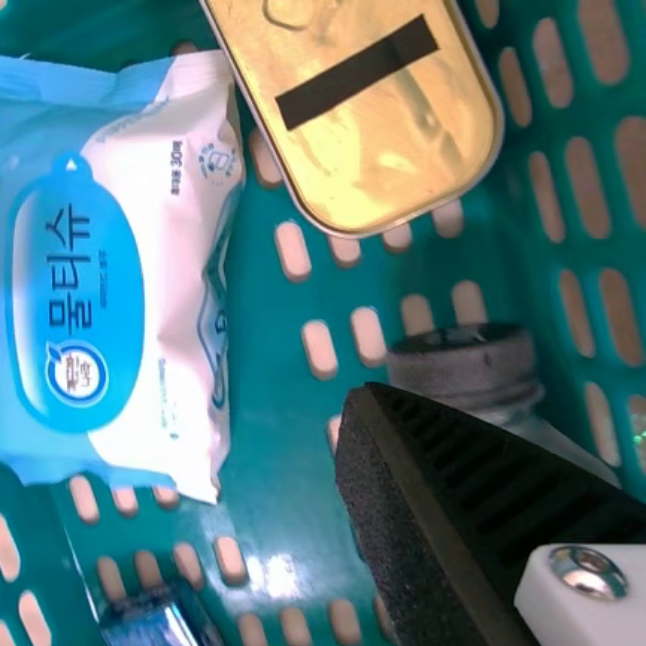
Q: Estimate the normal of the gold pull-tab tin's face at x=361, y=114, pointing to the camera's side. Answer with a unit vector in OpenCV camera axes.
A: [-0.02, 0.11, -0.99]
